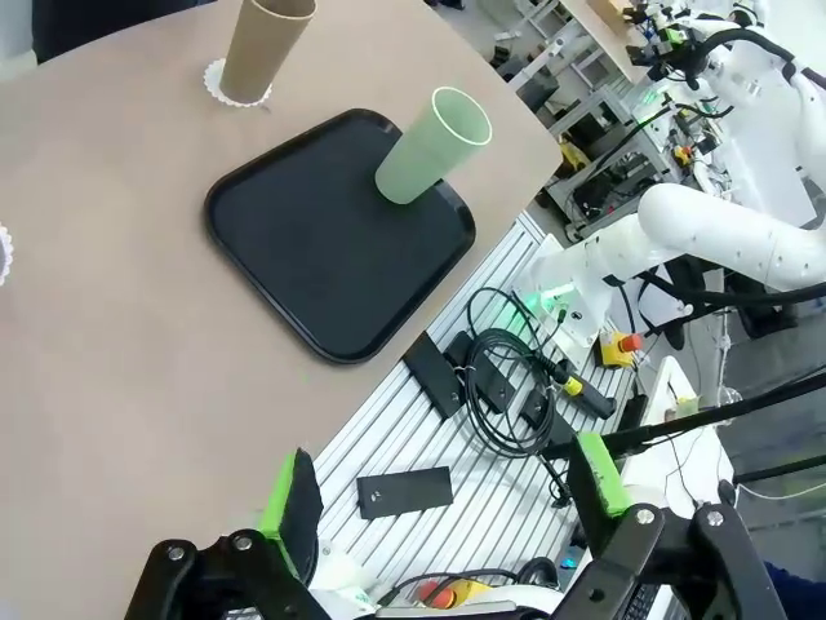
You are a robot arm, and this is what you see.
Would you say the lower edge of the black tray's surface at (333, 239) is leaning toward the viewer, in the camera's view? yes
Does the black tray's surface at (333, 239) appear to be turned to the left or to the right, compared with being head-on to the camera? to the right
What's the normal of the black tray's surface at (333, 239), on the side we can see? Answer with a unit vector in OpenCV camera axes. [0.54, -0.33, -0.78]
